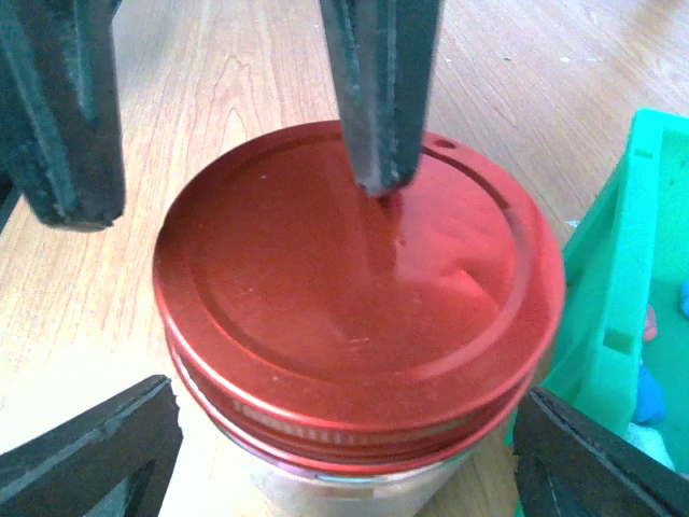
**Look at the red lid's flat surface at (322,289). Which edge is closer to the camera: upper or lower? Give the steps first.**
Normal (right, down, forward): [0.02, -0.59, -0.81]
Result: lower

